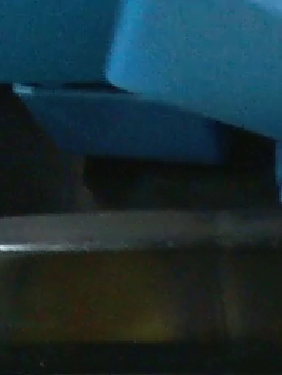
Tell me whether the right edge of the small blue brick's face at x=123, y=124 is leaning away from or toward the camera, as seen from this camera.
toward
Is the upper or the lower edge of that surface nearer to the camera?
upper
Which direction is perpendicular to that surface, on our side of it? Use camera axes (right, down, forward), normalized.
(-0.18, 0.88, -0.44)
